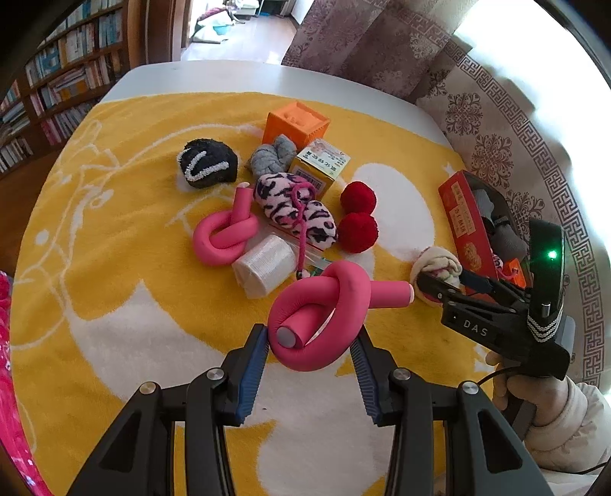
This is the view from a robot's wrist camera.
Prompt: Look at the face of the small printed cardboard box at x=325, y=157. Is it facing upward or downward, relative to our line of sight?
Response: up

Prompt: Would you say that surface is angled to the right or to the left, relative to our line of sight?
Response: right

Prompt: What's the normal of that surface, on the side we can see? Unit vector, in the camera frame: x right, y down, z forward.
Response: [0.33, -0.42, -0.85]

